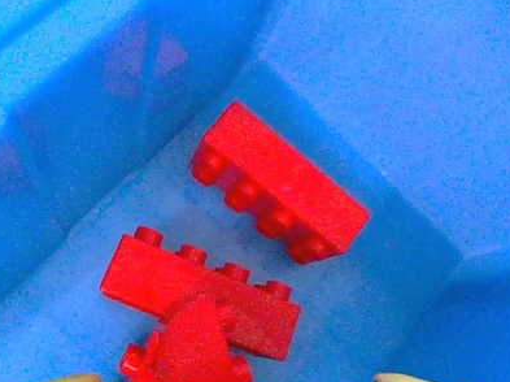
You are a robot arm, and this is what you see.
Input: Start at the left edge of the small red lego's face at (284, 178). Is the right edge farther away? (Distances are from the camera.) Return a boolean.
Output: True
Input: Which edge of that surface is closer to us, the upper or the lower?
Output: The lower edge
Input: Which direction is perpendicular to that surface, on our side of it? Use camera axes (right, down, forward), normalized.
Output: (0.28, -0.23, -0.93)
